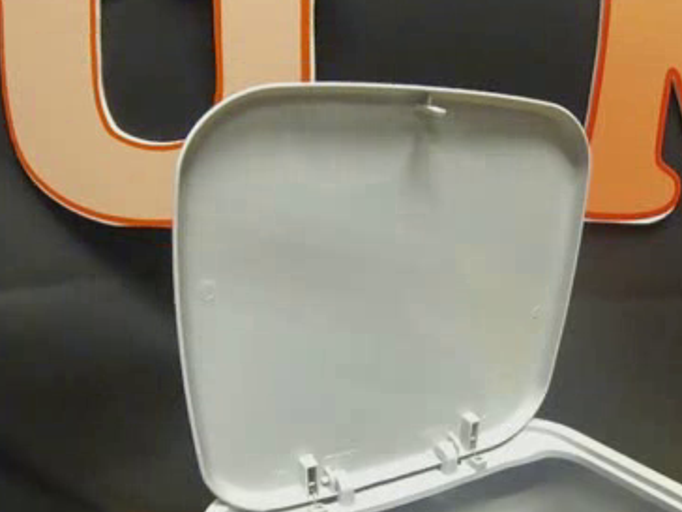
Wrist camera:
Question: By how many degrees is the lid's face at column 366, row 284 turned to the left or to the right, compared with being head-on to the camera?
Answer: 31 degrees right

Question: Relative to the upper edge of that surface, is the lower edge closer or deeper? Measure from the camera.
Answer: deeper

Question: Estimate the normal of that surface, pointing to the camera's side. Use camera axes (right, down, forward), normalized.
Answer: x=0.46, y=0.26, z=-0.85

